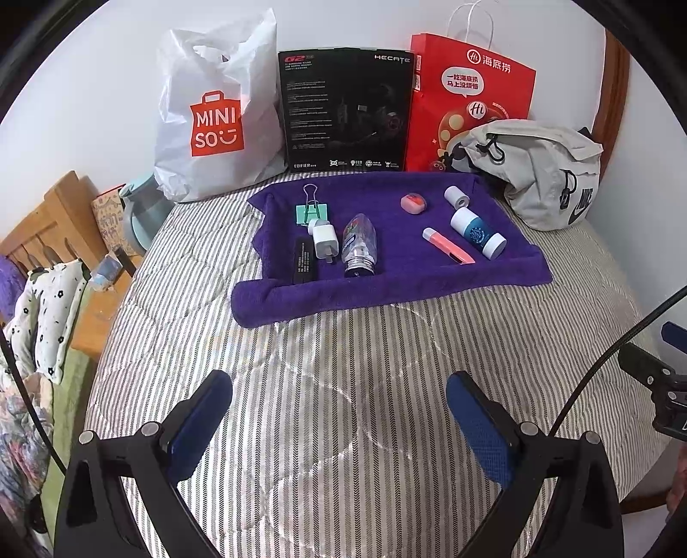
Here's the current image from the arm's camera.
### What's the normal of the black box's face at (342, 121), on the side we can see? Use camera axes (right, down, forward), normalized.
[0.02, 0.75, -0.66]

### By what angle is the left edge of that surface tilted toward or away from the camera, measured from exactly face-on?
1 degree toward the camera

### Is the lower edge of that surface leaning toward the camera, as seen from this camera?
no

